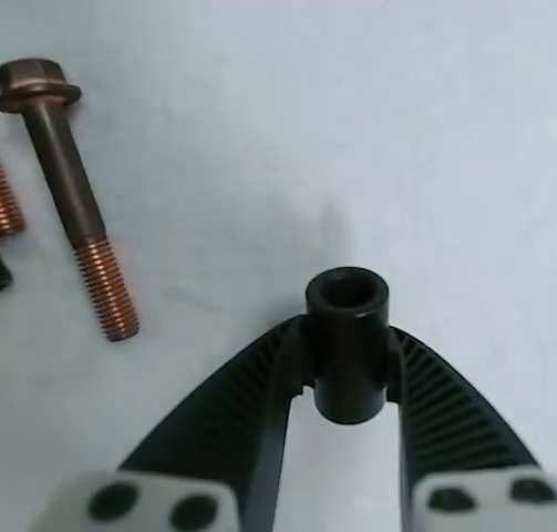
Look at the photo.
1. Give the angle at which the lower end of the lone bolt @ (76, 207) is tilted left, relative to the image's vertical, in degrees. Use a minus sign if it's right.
-20
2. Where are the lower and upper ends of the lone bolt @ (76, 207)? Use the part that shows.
(124, 339) and (25, 58)
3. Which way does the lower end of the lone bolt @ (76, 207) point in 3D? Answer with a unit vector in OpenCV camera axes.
[0.27, 0.95, 0.15]
